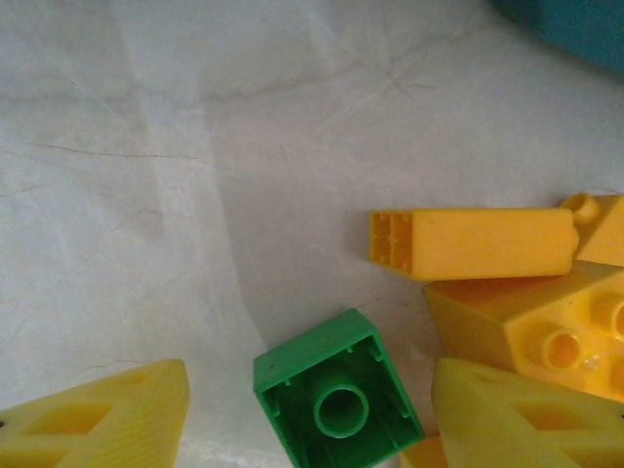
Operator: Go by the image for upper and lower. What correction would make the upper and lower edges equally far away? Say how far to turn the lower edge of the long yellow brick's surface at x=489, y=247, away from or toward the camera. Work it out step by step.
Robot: Normal (right, down, forward): (0.15, 0.04, -0.99)
Result: Turn it 5 deg toward the camera.
